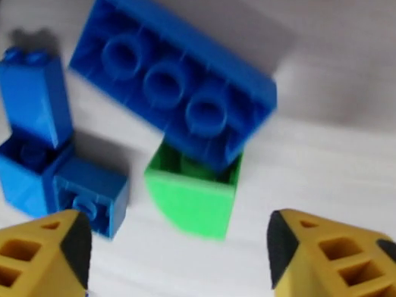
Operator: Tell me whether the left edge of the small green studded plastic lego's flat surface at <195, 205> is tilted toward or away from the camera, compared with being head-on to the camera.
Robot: away
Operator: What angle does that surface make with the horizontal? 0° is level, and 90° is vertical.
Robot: 1 degree
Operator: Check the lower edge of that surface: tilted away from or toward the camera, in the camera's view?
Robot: away
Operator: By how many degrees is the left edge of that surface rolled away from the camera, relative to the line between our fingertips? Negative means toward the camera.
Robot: 15
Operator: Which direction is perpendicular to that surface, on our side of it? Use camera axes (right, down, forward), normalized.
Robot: (-0.23, 0.56, -0.80)
